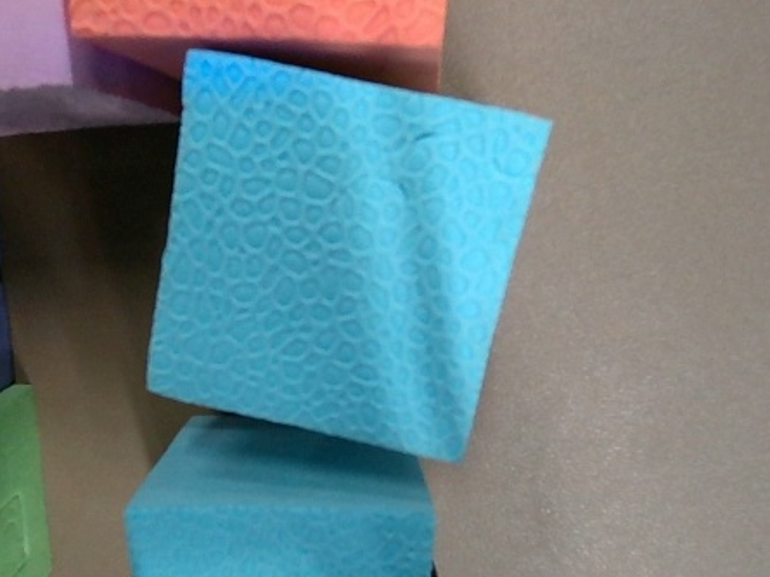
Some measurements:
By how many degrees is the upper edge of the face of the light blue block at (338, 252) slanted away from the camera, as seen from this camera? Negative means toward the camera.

-6

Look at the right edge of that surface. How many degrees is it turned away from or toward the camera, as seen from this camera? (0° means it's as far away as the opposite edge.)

Toward by 7°

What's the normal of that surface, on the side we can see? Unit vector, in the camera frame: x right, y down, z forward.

[-0.05, 0.16, -0.99]

